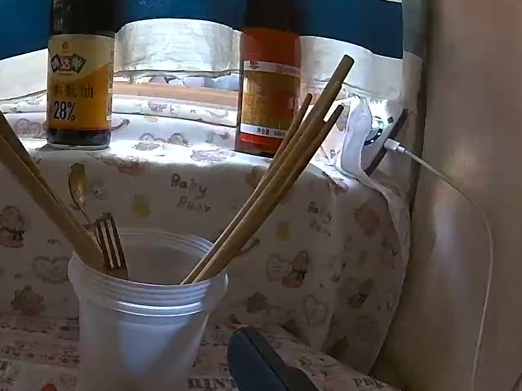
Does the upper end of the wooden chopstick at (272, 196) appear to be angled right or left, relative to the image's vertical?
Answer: right
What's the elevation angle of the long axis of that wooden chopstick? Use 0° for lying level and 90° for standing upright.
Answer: 57 deg
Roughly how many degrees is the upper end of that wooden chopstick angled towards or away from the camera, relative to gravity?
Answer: 18 deg away
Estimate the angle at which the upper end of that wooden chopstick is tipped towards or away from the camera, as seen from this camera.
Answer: 7 deg away
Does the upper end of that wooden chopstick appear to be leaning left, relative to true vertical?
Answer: no
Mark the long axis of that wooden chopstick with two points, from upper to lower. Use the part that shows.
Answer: (337, 102) and (198, 285)
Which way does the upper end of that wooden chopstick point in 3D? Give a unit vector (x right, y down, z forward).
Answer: (0.63, -0.77, 0.09)
